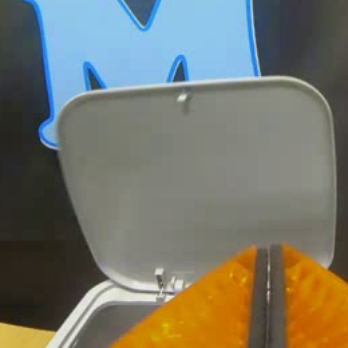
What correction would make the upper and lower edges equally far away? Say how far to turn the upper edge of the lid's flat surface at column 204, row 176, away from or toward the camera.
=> Turn it away from the camera by 31°.
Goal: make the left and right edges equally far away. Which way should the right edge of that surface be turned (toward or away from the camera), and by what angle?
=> Turn it away from the camera by 2°.
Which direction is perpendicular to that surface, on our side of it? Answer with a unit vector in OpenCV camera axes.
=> [-0.10, 0.51, -0.85]
